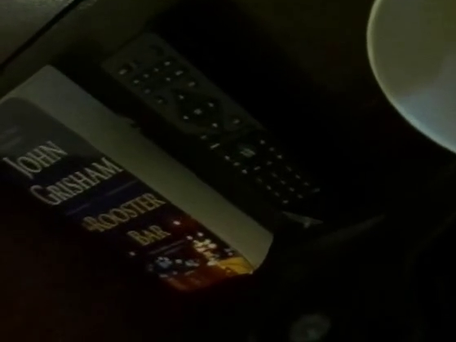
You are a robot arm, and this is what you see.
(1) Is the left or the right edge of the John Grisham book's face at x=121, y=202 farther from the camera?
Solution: Left
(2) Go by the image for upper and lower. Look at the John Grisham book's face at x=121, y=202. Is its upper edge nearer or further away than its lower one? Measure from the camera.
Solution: Nearer
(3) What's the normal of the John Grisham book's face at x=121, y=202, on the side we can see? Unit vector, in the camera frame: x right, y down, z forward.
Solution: [-0.44, 0.72, -0.53]
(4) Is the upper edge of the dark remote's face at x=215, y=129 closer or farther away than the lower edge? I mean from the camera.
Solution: Closer
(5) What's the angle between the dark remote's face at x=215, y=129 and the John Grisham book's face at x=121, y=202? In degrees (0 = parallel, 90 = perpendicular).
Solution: 2°
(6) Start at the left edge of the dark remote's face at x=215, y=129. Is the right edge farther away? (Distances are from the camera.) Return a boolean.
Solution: False
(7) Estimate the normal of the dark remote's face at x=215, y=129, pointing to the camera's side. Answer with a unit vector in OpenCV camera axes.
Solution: [-0.45, 0.74, -0.50]
